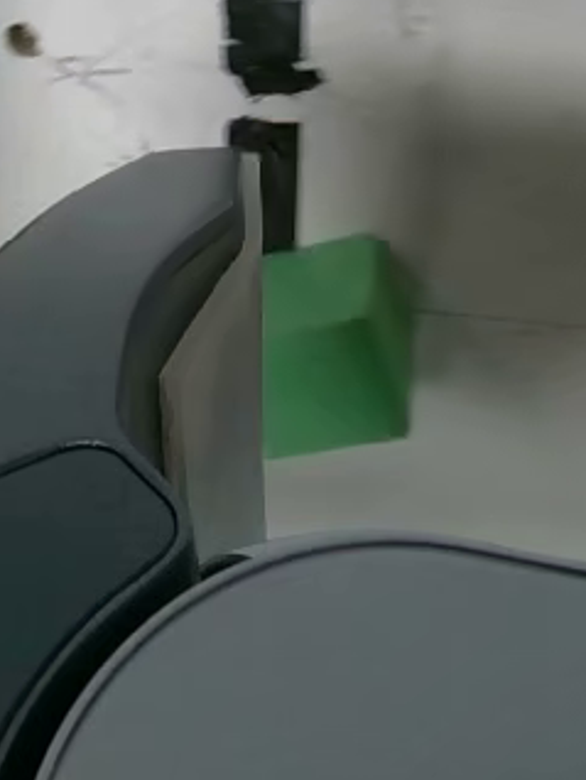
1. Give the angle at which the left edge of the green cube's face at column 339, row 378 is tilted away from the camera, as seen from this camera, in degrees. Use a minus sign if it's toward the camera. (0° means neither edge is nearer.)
4
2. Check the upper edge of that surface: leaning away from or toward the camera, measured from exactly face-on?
toward
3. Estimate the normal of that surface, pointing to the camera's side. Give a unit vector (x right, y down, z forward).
(-0.09, 0.64, -0.76)
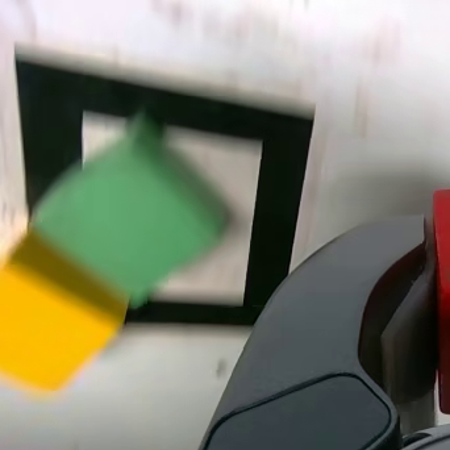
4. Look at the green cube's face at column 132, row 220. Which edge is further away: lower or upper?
lower
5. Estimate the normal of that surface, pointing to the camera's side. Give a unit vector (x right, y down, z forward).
(-0.02, 0.36, -0.93)
